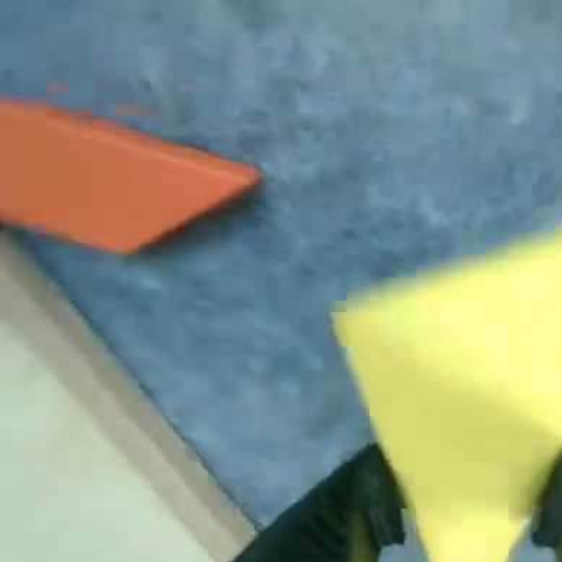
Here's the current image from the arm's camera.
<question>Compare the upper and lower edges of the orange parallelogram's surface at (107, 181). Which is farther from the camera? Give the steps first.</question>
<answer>Normal (right, down, forward): [-0.27, 0.36, -0.89]
Result: lower</answer>
